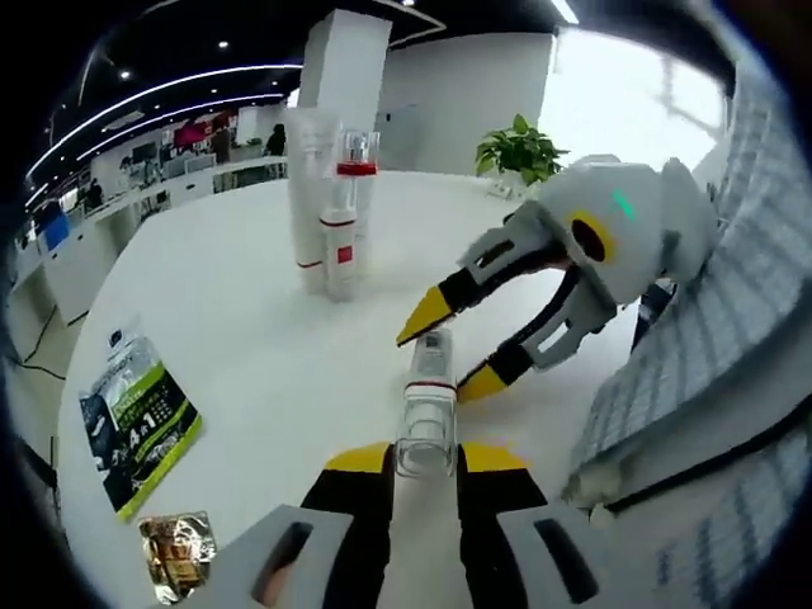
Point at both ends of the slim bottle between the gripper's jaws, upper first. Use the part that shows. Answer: column 432, row 327 and column 424, row 478
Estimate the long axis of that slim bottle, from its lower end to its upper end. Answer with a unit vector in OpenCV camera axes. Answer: (0.10, -0.34, 0.93)
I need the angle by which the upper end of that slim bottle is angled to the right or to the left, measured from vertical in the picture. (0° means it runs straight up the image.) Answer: to the right by 3 deg
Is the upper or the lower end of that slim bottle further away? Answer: the upper end
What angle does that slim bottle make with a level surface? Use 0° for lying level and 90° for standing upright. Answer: 14 deg
